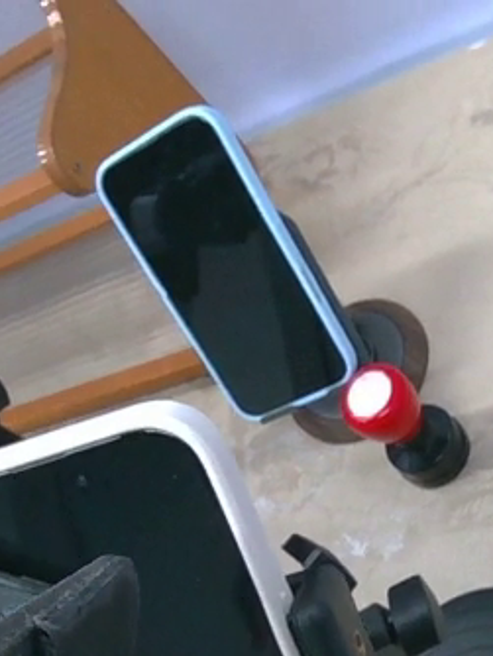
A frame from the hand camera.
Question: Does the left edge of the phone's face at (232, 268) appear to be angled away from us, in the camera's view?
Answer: Yep.

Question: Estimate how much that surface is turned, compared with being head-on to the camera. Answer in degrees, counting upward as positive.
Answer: -19

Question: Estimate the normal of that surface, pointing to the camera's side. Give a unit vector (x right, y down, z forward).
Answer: [-0.34, 0.36, -0.87]

